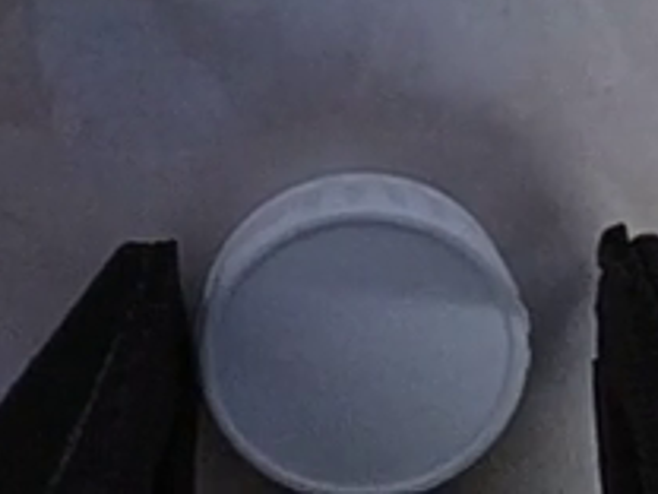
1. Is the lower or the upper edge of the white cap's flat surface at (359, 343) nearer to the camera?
The upper edge.
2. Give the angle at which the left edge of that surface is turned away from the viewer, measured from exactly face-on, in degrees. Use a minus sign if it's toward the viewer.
-5
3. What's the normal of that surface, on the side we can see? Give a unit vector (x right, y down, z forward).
(0.05, 0.27, -0.96)
